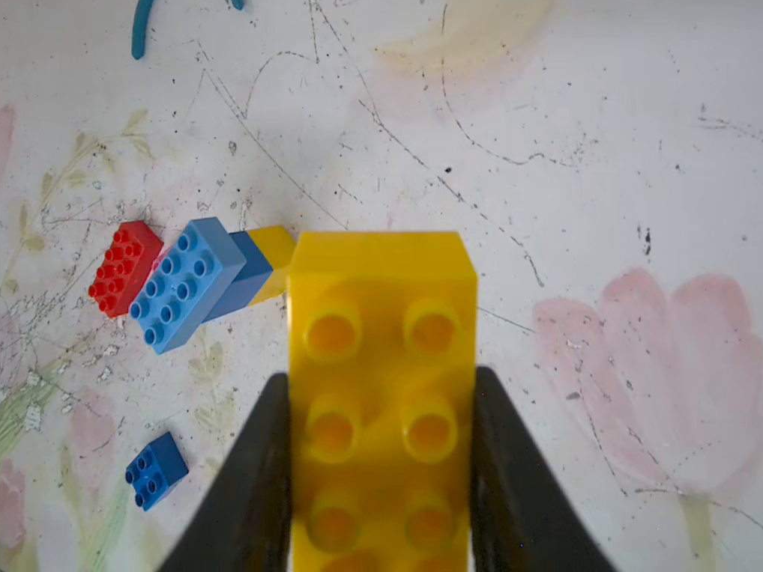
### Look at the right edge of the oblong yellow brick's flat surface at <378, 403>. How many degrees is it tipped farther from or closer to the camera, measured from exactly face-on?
3° farther

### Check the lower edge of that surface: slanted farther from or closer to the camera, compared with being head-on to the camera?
farther

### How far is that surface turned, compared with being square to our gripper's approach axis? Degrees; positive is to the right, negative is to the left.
2

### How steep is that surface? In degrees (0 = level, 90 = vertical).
28°

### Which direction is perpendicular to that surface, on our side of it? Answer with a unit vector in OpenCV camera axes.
x=0.05, y=0.34, z=-0.94

